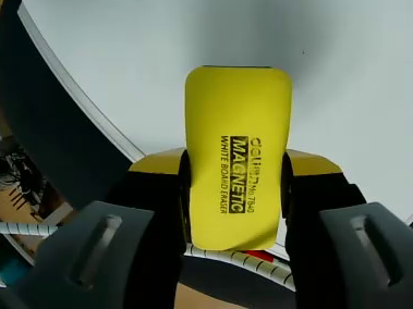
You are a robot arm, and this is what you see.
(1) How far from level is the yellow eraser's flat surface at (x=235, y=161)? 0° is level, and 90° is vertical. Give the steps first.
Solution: Normal (right, down, forward): [-0.10, 0.34, -0.94]
Up: [-0.18, 0.44, -0.88]
Result: 8°
